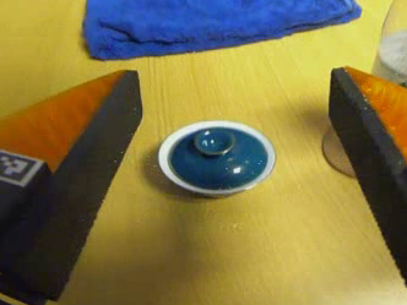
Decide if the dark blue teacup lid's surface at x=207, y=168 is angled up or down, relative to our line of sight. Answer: Up.
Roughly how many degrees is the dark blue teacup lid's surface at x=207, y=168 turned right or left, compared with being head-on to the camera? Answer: Left by 5°.
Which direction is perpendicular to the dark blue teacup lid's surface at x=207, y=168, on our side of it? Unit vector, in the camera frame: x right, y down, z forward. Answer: [-0.09, -0.28, -0.96]
